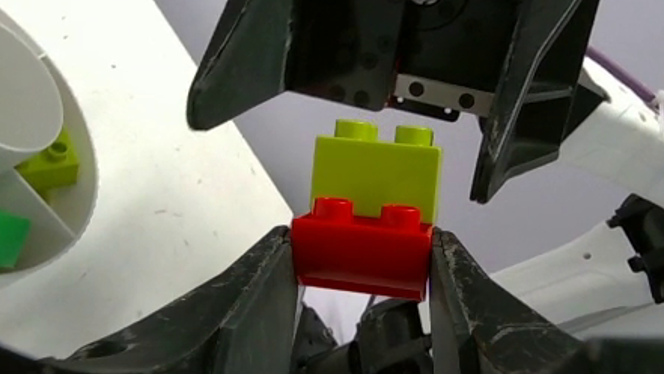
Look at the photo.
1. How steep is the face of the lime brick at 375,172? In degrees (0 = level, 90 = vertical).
78 degrees.
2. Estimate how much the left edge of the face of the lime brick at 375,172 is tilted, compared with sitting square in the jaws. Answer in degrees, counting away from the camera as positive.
3
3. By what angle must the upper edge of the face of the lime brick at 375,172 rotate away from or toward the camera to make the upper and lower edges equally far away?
Turn it 7 degrees toward the camera.
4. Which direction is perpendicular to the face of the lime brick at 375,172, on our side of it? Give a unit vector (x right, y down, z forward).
(-0.15, -0.09, -0.98)
